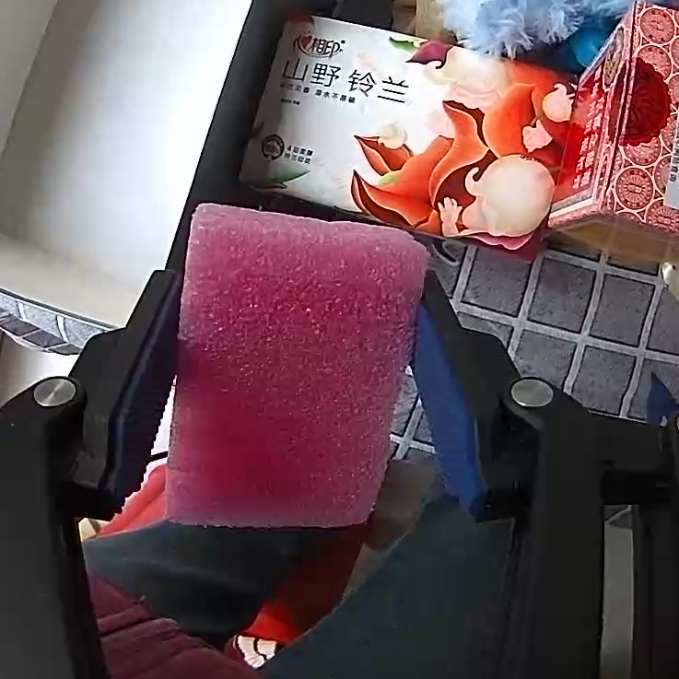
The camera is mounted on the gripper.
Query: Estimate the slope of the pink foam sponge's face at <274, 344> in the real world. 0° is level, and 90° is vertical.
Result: 18°
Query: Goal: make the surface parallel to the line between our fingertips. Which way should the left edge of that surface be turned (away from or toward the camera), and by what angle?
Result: turn it 4° away from the camera
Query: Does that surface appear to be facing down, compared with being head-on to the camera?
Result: yes
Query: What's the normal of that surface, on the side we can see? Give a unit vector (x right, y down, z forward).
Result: [0.15, 0.27, -0.95]
